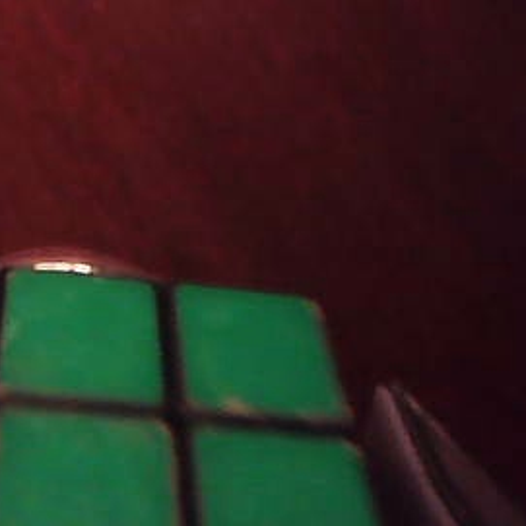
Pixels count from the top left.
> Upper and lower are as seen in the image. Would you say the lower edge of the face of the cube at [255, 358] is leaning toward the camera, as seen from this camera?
yes
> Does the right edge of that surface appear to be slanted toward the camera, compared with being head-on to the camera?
no
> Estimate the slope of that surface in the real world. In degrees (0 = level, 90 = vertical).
50°
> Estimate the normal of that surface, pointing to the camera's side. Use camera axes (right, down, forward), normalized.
x=0.26, y=-0.71, z=-0.65
